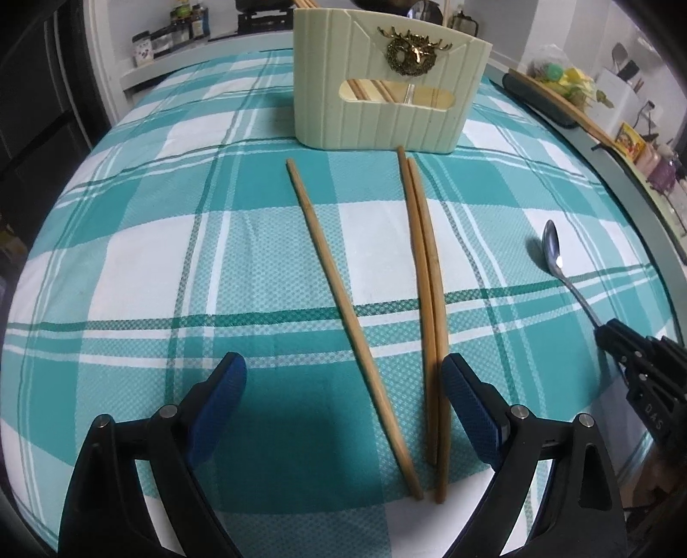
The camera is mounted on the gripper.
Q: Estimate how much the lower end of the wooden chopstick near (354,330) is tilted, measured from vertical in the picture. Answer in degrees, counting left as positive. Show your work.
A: Ends: lower (420,499); upper (288,159)
Result: -21
